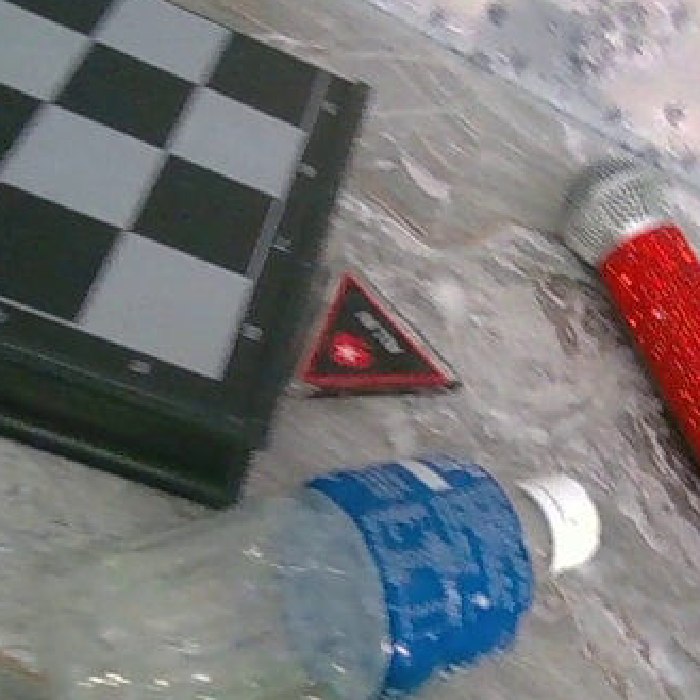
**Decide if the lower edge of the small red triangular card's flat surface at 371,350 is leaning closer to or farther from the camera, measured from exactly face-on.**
closer

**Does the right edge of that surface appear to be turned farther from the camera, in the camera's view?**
yes

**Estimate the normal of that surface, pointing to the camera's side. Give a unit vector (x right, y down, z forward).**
(0.34, -0.56, -0.76)

